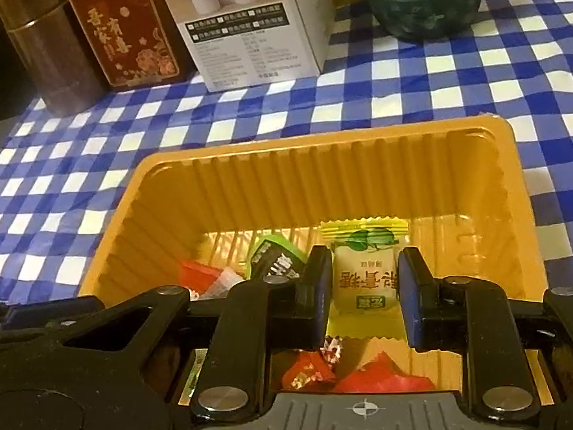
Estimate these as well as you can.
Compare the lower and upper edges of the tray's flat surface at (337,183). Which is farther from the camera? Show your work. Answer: Normal (right, down, forward): [-0.25, 0.58, -0.77]
Result: the lower edge
